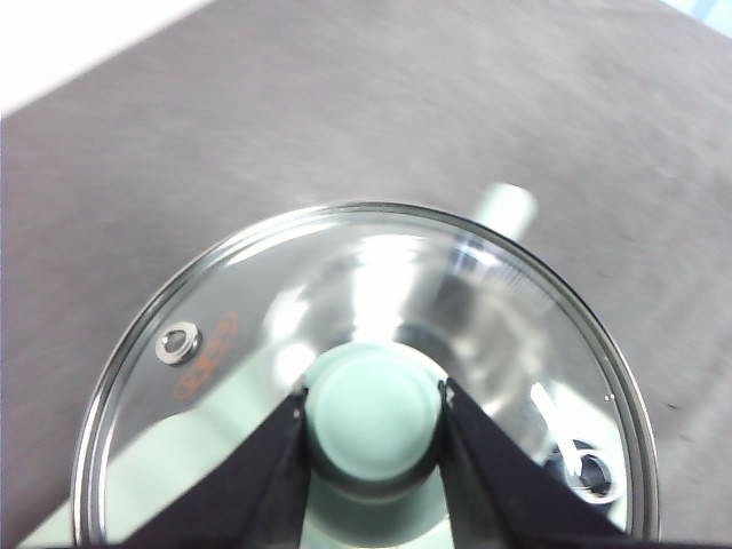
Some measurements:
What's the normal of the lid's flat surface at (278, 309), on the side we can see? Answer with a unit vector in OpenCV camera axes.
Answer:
[-0.01, -0.42, -0.91]
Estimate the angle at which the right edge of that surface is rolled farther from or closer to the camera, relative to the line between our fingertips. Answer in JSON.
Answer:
{"direction": "farther", "degrees": 1}
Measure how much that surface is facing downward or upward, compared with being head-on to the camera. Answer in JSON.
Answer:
{"direction": "up", "degrees": 21}
